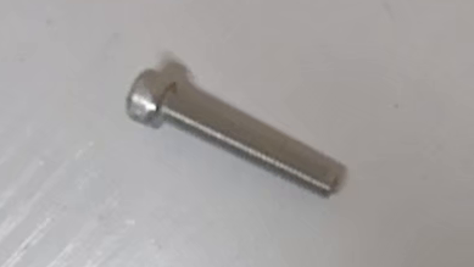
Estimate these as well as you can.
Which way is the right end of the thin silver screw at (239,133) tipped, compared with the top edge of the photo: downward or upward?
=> Down
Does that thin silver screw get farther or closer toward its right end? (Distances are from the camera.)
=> Closer
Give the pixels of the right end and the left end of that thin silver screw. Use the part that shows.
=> (340,183) and (133,80)
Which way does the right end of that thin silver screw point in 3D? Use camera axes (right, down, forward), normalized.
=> (0.88, 0.41, -0.25)
